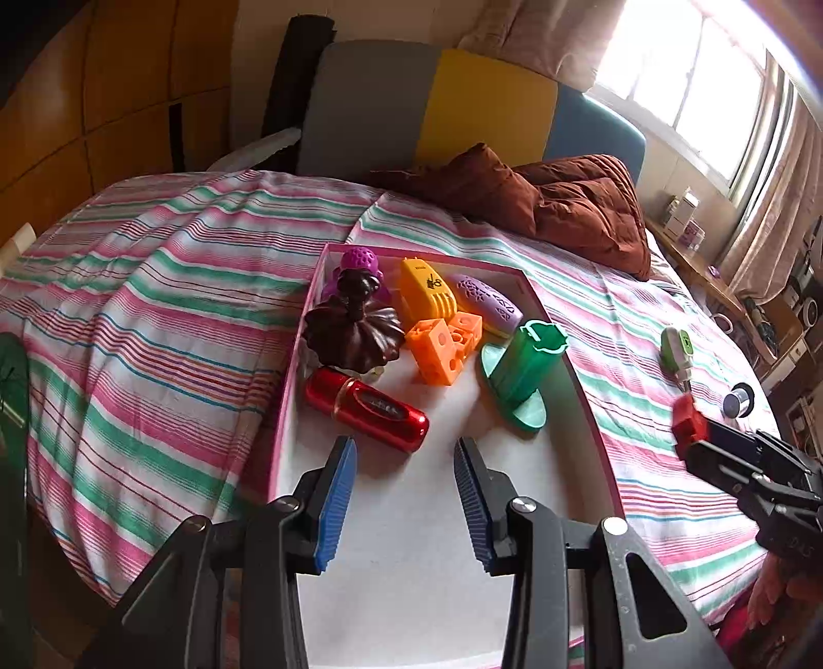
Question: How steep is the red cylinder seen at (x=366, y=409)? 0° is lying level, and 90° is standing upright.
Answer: 5°.

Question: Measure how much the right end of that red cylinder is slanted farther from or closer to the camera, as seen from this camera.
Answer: 5° closer to the camera.

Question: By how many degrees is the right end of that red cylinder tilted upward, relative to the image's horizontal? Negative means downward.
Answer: -27

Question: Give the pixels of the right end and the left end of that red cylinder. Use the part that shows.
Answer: (x=424, y=438) and (x=308, y=378)

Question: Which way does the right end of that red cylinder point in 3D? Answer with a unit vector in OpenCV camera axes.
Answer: x=0.89, y=0.44, z=-0.06

